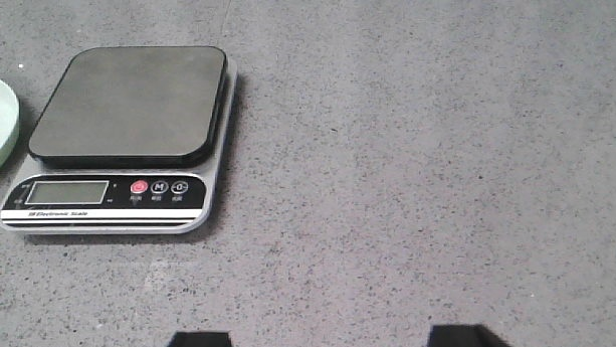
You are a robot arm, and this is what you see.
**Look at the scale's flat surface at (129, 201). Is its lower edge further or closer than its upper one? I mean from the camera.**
closer

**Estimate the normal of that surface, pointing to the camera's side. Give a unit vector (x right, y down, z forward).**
[-0.04, -0.62, -0.78]

